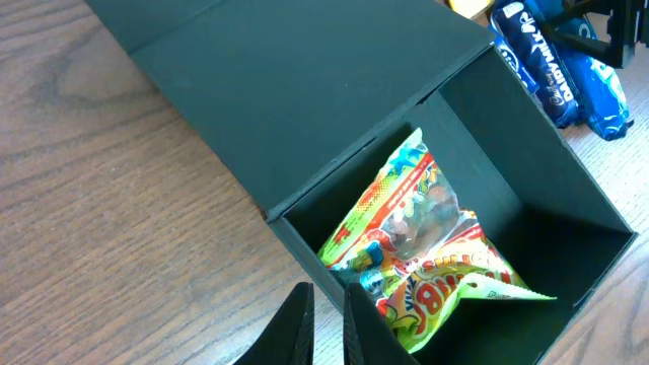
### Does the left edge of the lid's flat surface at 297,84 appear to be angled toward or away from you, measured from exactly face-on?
Away

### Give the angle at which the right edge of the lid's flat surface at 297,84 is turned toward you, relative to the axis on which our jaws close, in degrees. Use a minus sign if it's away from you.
5

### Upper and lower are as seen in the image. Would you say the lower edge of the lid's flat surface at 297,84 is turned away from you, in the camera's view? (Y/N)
N

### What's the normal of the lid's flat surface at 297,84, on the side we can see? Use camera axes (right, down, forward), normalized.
(-0.08, -0.46, -0.89)

